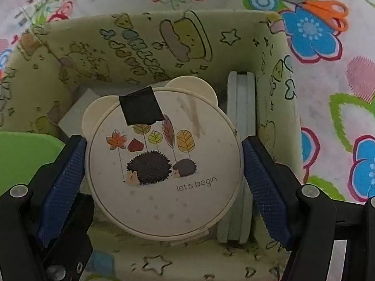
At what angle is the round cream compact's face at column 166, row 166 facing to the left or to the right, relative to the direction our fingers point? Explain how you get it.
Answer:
Normal (right, down, forward): (0.10, -0.24, -0.97)
Fingers: (-0.08, -0.50, 0.86)
Result: 1 degree to the right
